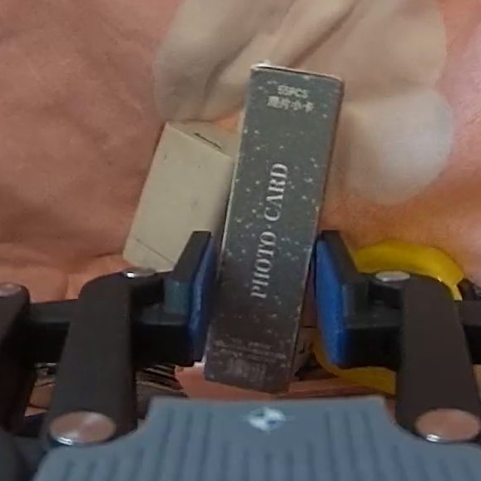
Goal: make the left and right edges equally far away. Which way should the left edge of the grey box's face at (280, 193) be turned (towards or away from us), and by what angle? Turn it 3 degrees towards us.
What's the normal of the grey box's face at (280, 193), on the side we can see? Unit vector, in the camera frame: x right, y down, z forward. (-0.11, -0.05, -0.99)
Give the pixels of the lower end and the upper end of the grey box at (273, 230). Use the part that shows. (247, 389) and (298, 70)
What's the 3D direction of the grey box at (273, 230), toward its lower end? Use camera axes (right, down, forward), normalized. (-0.16, 0.99, -0.02)
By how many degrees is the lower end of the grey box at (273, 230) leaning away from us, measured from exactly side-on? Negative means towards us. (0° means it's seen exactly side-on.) -3
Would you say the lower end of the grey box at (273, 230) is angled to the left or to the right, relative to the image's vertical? Left.
